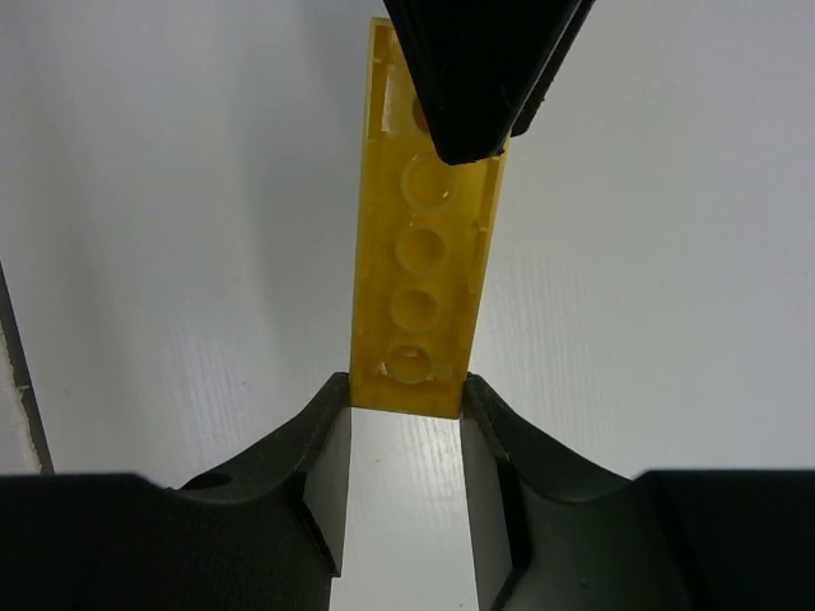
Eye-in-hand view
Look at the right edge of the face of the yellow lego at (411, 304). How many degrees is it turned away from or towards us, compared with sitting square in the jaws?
7 deg towards us
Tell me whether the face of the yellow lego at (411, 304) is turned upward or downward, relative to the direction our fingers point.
upward
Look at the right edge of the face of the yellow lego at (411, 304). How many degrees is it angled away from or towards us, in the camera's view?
7 deg towards us
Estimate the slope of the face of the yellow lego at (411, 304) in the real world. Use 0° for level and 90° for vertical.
20 deg
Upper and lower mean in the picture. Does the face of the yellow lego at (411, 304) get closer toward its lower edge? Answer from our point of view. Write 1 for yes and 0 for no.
0
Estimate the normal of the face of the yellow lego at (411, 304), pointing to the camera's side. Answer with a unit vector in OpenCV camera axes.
(-0.12, 0.39, -0.91)
